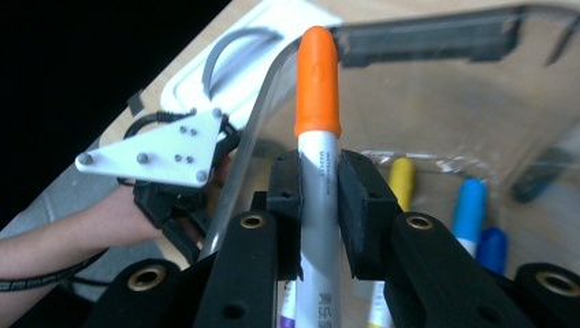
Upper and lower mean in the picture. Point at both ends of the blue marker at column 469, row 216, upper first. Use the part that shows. column 473, row 178 and column 465, row 254
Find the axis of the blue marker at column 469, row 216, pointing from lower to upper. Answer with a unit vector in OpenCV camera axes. x=0.32, y=-0.88, z=0.36
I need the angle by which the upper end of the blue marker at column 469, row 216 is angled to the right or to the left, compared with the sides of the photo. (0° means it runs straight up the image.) 6° to the right
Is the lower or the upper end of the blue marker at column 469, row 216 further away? the upper end
